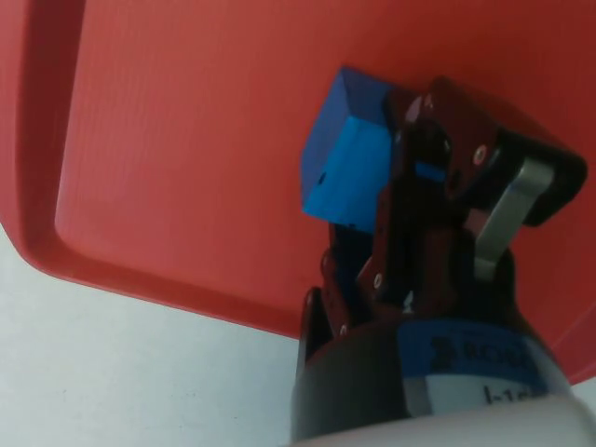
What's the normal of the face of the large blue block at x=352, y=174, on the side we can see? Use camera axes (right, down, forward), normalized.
[-0.14, 0.58, -0.80]
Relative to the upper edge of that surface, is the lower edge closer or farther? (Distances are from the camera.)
Farther.
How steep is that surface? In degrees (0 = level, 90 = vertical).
9 degrees.
